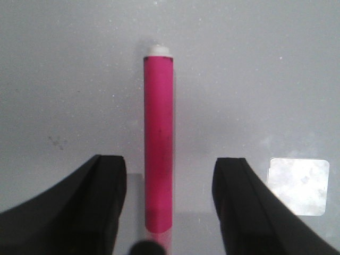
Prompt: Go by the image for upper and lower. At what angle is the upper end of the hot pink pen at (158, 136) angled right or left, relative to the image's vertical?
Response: Left by 1 deg.

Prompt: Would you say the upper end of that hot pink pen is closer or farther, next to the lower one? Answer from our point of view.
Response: Closer.

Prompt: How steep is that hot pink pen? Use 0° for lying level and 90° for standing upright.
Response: 3 deg.

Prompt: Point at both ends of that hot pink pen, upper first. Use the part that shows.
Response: (156, 45) and (160, 233)

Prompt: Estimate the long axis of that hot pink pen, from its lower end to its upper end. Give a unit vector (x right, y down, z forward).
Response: x=-0.01, y=-0.98, z=-0.19

